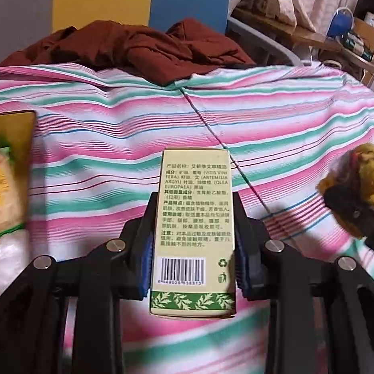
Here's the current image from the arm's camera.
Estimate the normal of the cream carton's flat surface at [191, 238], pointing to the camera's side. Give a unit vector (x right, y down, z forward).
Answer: [-0.02, -0.42, -0.91]
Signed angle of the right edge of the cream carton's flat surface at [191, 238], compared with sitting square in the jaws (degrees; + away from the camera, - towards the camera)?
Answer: 0
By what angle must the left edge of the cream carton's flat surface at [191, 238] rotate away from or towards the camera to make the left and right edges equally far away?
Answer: 0°
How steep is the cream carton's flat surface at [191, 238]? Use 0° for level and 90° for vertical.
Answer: 18°
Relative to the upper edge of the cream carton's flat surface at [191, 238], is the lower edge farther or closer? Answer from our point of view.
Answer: Closer
